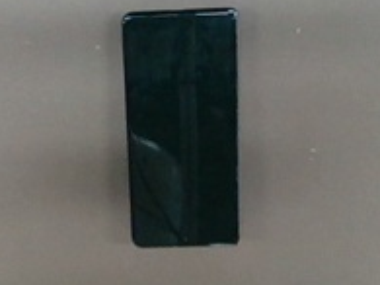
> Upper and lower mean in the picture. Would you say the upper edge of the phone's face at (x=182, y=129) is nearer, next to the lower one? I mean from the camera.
Yes.
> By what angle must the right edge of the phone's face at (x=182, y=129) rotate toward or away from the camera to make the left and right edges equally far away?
Turn it toward the camera by 4°.
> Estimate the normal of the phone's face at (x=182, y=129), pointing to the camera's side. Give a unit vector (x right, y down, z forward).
(0.08, 0.30, -0.95)
